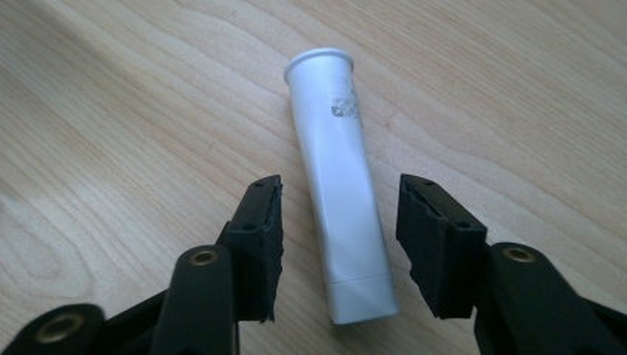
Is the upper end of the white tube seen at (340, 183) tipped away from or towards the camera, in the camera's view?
away
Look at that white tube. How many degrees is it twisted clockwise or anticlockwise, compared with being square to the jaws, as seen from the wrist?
13 degrees anticlockwise
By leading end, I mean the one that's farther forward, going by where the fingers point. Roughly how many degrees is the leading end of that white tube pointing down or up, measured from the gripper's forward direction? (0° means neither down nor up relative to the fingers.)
59 degrees up
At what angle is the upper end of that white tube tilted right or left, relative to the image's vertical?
12 degrees left
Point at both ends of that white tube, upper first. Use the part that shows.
(311, 49) and (369, 320)
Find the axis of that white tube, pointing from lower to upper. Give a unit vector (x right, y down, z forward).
[-0.19, -0.96, 0.23]
